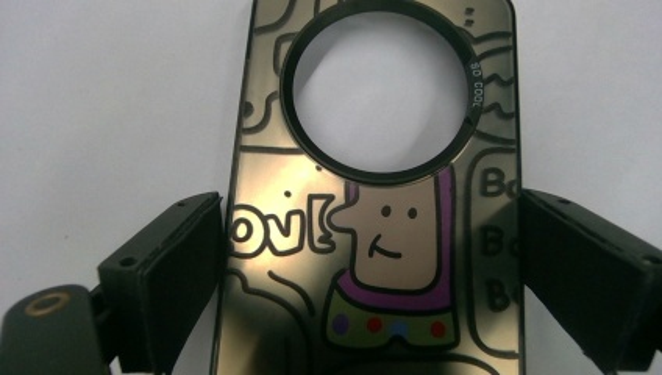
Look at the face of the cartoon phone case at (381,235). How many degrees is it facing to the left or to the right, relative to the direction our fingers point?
1° to the left.
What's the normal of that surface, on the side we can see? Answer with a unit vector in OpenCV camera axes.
(-0.01, -0.16, -0.99)
